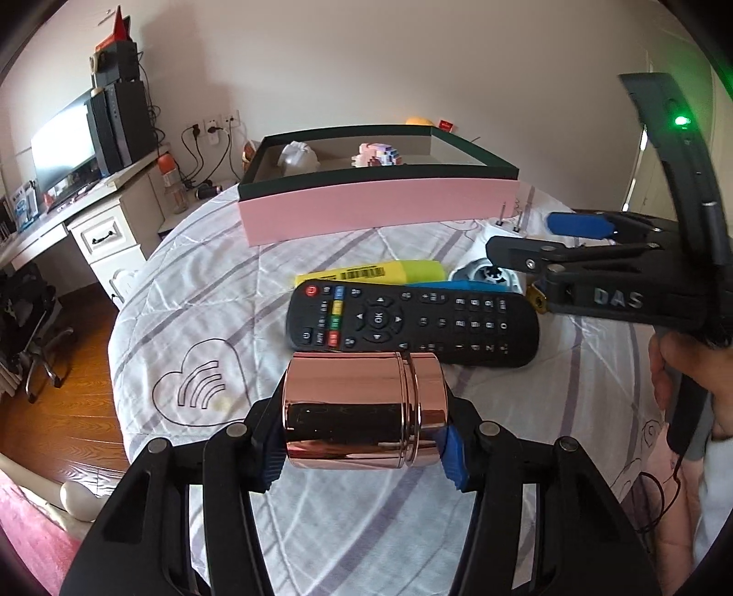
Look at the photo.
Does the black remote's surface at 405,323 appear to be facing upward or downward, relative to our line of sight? Upward
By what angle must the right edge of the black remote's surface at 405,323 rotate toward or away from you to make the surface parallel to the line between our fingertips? Turn it 5 degrees away from me
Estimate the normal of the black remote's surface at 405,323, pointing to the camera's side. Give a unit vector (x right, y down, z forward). [-0.06, -0.40, -0.91]
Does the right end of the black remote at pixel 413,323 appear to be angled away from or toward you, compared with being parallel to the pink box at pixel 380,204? Toward me
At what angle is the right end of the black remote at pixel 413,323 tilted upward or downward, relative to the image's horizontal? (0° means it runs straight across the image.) 5 degrees downward
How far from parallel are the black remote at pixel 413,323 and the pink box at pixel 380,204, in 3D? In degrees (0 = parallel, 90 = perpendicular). 20 degrees
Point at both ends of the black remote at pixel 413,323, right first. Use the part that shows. 539,333 and 287,311
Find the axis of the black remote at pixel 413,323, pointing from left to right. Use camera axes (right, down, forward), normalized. [0.99, 0.09, -0.10]
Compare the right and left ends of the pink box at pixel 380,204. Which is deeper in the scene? The right end
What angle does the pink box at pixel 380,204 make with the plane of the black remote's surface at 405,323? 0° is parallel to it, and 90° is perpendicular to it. 7 degrees
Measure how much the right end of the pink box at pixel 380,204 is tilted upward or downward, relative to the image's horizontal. 6 degrees upward
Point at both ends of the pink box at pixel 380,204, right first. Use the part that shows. 520,199 and 241,226
